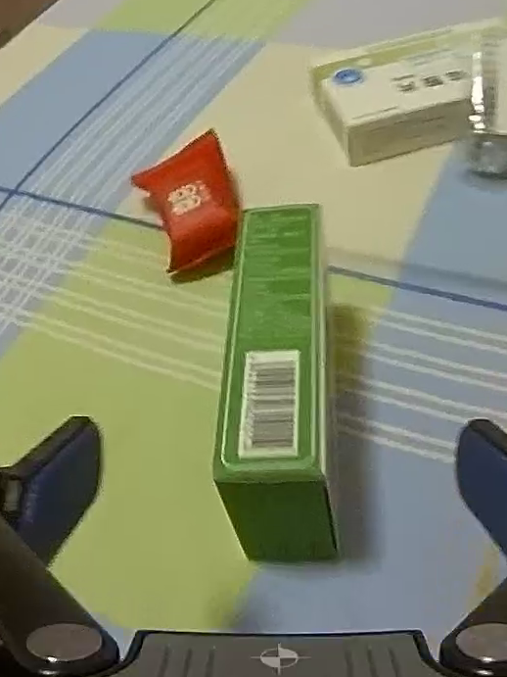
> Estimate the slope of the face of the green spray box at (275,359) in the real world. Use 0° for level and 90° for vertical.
5°.
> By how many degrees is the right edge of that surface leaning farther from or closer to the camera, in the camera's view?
6° closer.
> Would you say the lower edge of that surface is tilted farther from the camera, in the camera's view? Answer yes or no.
No.
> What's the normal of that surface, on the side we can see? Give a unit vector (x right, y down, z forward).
(-0.10, -0.64, -0.76)
